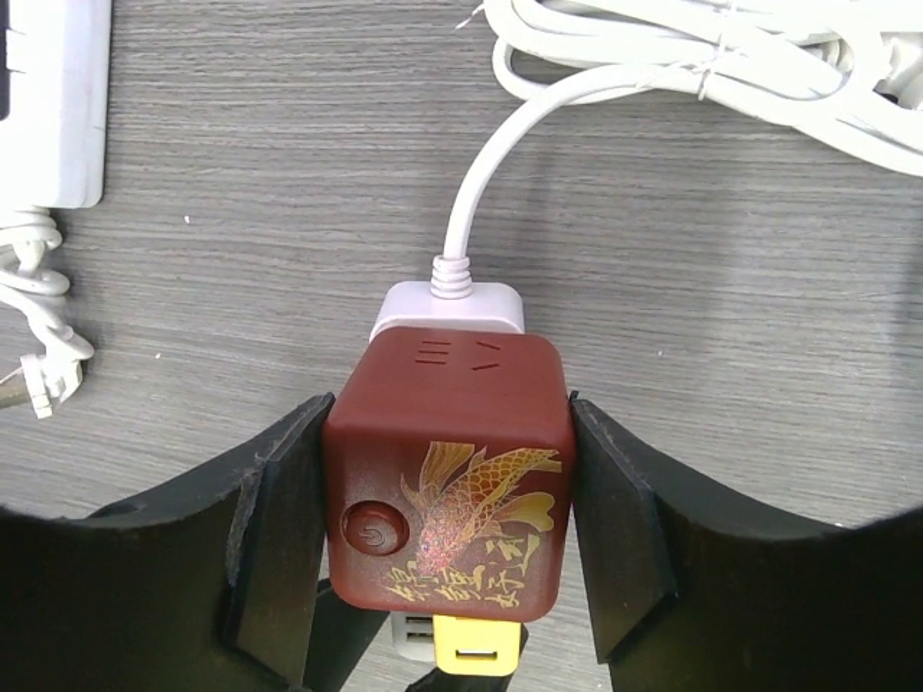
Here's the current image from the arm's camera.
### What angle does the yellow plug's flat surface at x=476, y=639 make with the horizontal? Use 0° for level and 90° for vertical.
16 degrees

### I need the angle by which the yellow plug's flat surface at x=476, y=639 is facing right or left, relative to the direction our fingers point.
1 degree left

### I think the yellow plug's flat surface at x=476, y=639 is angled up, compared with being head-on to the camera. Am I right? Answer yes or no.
no

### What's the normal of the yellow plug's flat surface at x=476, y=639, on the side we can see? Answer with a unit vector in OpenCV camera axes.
(-0.03, 0.36, -0.93)

